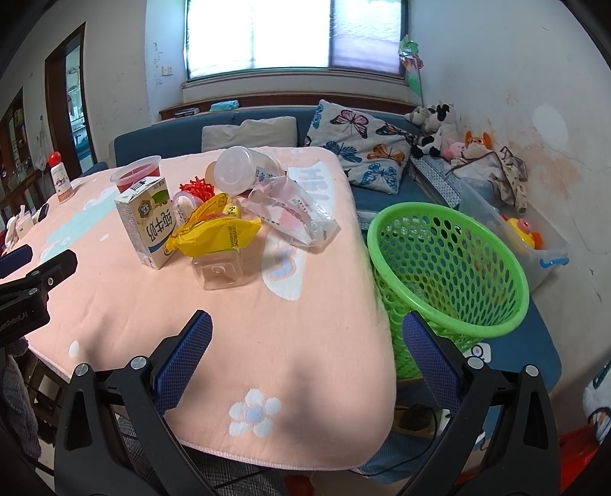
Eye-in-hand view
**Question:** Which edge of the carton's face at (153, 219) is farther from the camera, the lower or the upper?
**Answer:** lower

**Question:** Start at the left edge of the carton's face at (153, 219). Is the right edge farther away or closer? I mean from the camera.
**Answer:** farther away

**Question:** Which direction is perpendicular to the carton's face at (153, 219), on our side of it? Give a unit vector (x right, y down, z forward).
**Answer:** x=0.96, y=0.19, z=-0.20

